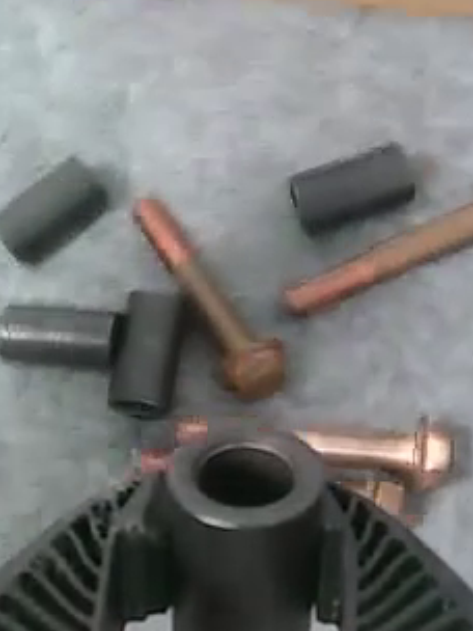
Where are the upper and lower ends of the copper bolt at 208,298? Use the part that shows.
141,199 and 272,393
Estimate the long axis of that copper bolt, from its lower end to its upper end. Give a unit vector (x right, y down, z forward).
[-0.48, -0.70, 0.53]
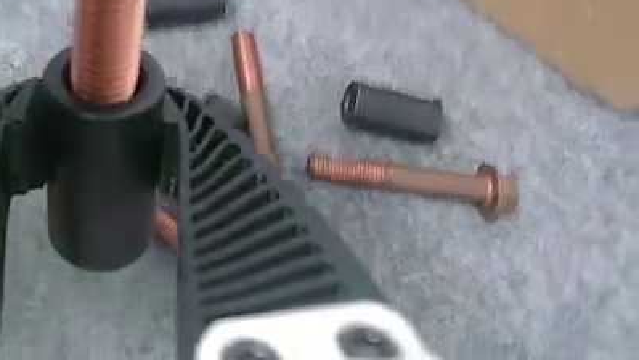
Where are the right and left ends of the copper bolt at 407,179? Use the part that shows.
518,194 and 306,165
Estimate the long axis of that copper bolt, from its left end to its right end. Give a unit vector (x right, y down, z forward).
[0.97, 0.10, 0.23]
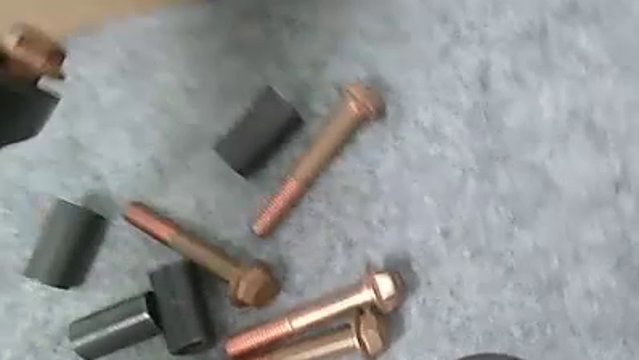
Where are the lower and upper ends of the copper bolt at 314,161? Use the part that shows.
257,235 and 370,87
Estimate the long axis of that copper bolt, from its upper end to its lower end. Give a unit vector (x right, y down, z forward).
[-0.60, 0.80, 0.08]
